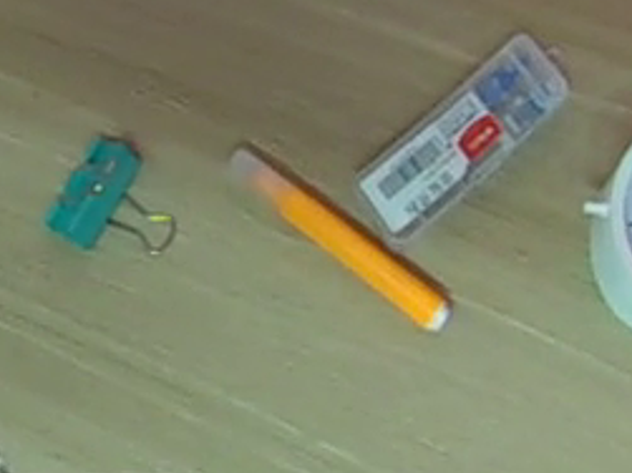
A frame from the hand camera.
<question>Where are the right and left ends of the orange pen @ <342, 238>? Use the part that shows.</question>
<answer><447, 321> and <232, 156></answer>
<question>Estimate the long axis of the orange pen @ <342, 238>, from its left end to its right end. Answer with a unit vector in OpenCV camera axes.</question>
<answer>x=0.79, y=0.56, z=-0.24</answer>
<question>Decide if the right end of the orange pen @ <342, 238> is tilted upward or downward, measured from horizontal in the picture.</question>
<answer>Down.</answer>
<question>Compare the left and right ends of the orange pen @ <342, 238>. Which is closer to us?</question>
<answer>Right.</answer>
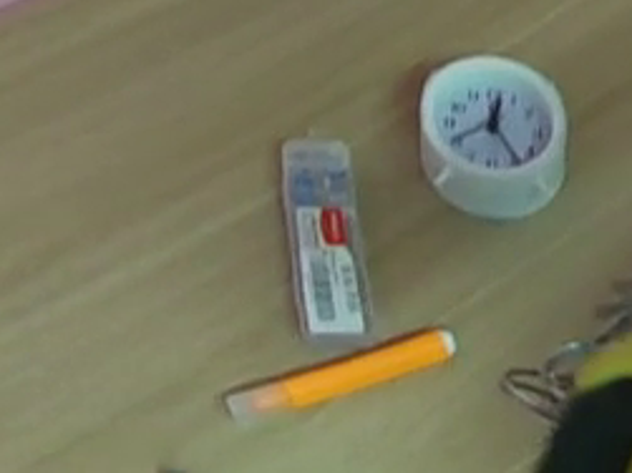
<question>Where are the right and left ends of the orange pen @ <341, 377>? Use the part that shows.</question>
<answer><455, 339> and <229, 409></answer>
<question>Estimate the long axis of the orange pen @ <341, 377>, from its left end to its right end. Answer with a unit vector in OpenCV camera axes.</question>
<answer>x=0.94, y=-0.33, z=0.04</answer>
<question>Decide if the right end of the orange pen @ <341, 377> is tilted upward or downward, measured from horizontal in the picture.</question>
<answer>Up.</answer>
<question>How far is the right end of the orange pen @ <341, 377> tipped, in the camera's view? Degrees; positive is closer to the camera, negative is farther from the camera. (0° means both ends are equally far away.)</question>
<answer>0</answer>
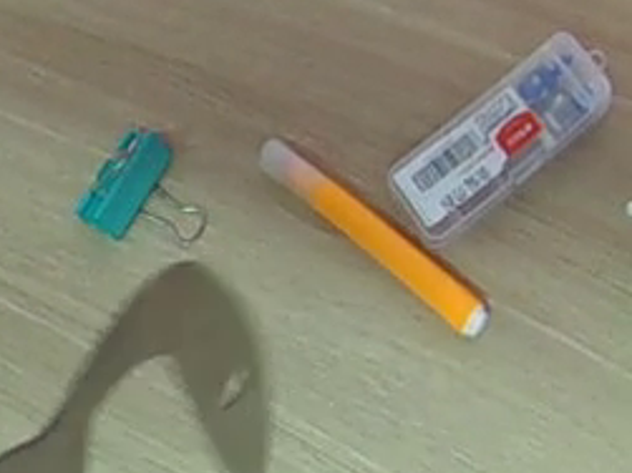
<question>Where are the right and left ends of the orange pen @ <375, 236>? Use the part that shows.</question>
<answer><483, 327> and <260, 148></answer>
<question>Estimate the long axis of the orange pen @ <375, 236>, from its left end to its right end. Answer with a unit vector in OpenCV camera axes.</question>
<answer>x=0.75, y=0.54, z=-0.39</answer>
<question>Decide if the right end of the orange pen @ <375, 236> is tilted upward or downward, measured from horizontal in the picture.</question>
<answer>Down.</answer>
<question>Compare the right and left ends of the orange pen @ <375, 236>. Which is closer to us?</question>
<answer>Right.</answer>
